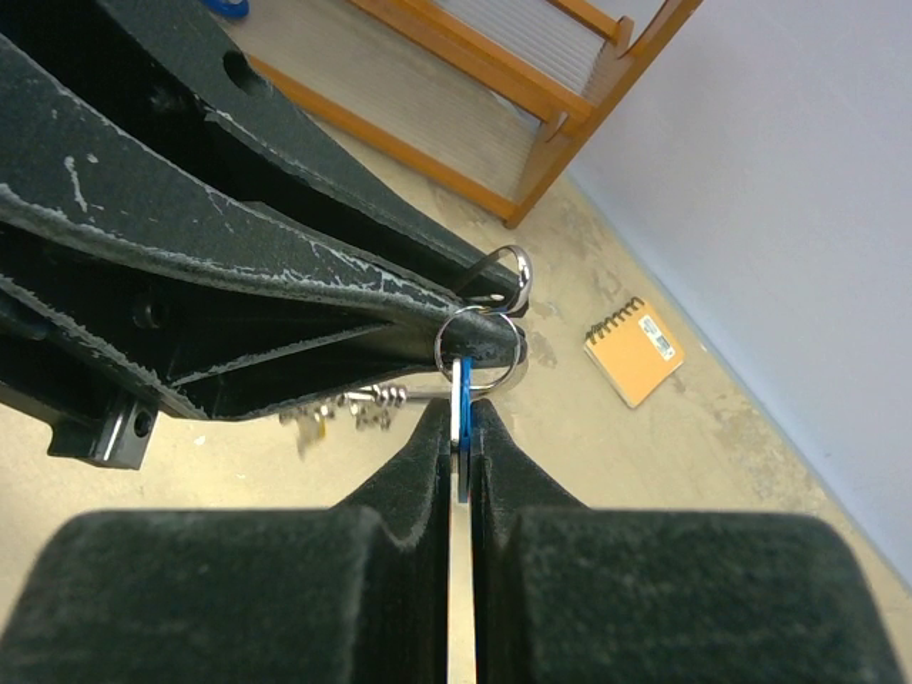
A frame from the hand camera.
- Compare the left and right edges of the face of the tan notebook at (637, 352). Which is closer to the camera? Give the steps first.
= Normal (right, down, forward): x=0.37, y=-0.35, z=-0.86
Result: Left
